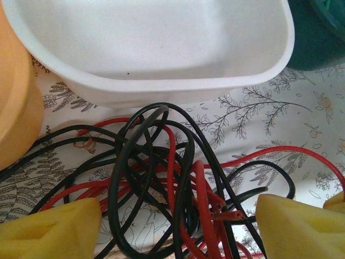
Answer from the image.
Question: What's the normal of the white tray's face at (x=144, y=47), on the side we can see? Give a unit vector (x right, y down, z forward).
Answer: (0.27, -0.21, -0.94)

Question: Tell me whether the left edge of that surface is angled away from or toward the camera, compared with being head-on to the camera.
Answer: toward the camera

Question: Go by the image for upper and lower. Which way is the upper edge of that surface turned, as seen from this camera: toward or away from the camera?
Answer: away from the camera

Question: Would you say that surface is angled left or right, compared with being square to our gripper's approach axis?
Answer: right

